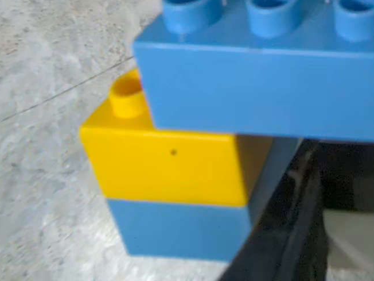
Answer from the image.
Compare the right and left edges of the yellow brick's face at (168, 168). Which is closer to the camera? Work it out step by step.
Normal (right, down, forward): [-0.43, 0.70, -0.57]
Result: Right
